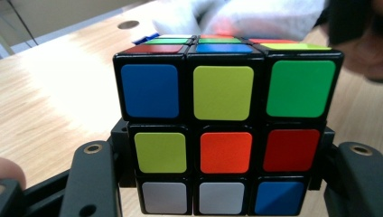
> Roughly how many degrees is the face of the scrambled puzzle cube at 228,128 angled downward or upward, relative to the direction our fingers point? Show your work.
Normal (right, down, forward): [-0.05, 0.37, -0.93]
Fingers: [0.00, -0.30, 0.95]
Result: down by 4 degrees
